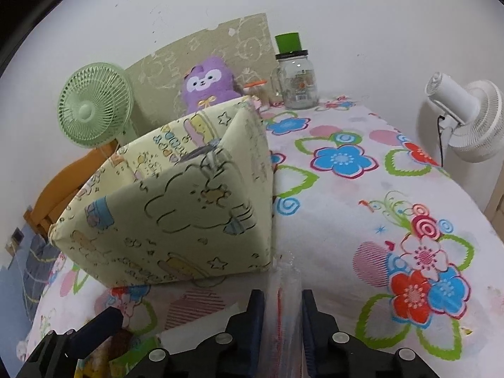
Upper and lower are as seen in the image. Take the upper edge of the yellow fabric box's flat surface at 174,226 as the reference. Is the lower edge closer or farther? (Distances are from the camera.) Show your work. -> Normal (right, down, forward): [-0.03, 0.56, -0.83]
Result: farther
